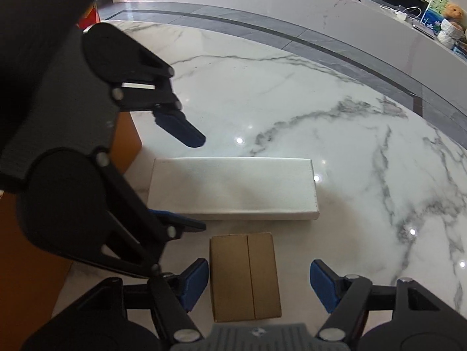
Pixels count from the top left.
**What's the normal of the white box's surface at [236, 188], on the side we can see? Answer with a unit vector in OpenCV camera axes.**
(-0.01, -0.52, -0.86)

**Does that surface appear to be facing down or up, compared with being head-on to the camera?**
up

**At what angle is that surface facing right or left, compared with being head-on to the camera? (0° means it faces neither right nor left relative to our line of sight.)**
0 degrees

